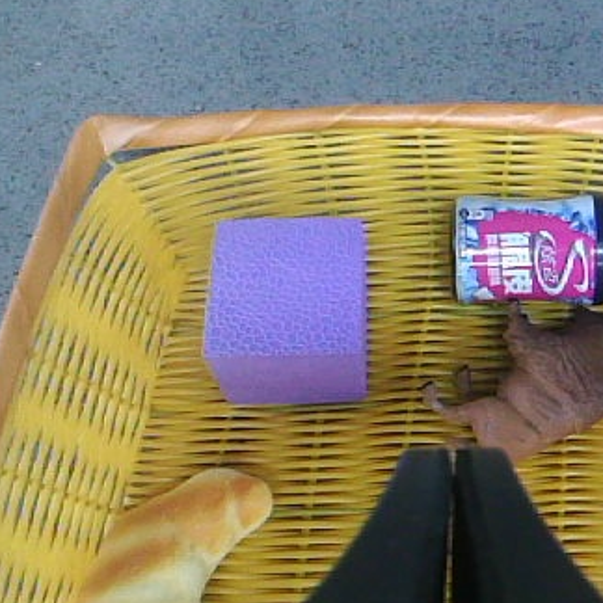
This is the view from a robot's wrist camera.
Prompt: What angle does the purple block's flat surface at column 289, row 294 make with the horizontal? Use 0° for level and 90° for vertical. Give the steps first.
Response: Normal (right, down, forward): x=-0.11, y=-0.43, z=-0.90
Up: x=-0.18, y=-0.49, z=-0.85
Result: 6 degrees

